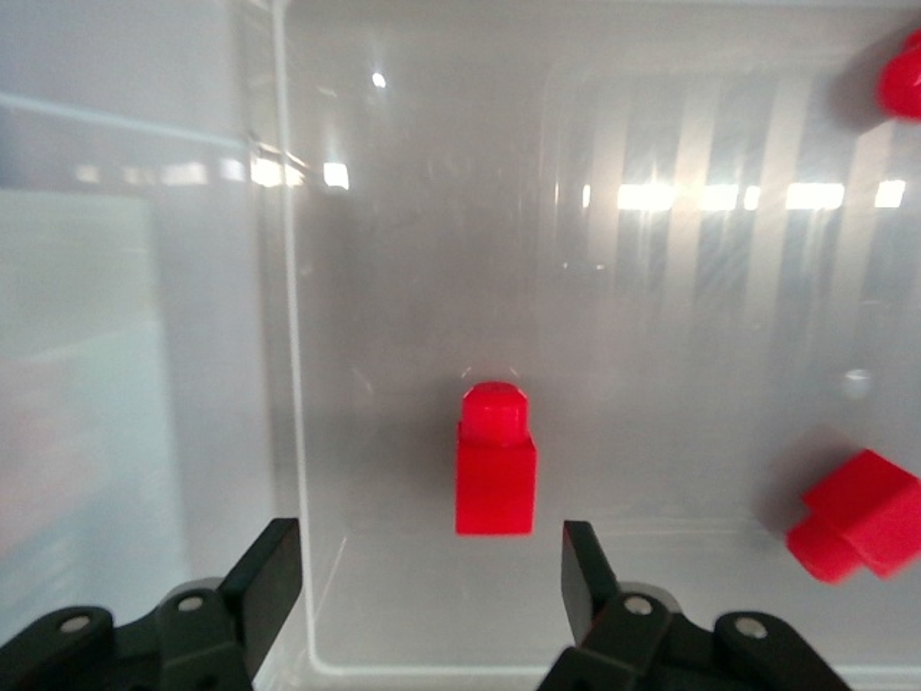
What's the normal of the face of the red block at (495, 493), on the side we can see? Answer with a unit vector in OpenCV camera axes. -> [0.01, 0.16, -0.99]
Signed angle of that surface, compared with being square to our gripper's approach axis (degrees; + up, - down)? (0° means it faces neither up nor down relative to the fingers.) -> -5
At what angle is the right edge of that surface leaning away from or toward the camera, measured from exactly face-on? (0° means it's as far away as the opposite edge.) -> 4 degrees away
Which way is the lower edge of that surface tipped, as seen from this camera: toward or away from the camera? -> Away
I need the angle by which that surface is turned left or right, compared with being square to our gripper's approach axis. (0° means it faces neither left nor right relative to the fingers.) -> 1 degree right
